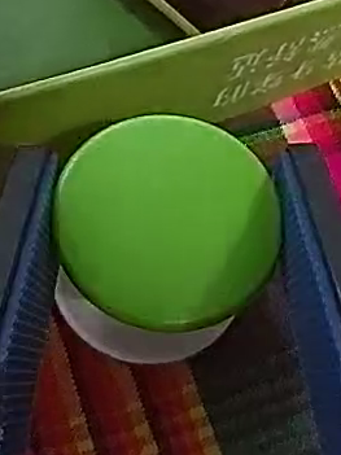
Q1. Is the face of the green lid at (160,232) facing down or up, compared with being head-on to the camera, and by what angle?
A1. 13 degrees up.

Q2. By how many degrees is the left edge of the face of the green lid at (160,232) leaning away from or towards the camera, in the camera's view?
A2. 5 degrees towards.

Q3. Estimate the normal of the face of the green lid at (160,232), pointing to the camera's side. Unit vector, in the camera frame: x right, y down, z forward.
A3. [0.09, -0.24, -0.97]

